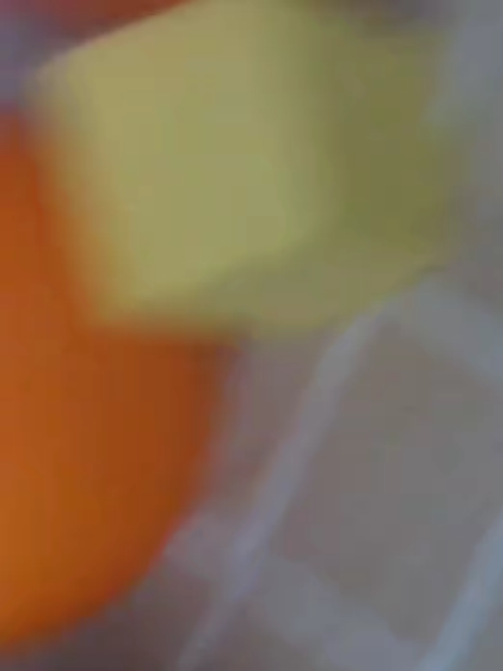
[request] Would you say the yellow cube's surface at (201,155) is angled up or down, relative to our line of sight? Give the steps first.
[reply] Normal (right, down, forward): (-0.66, -0.11, -0.75)
Result: Up
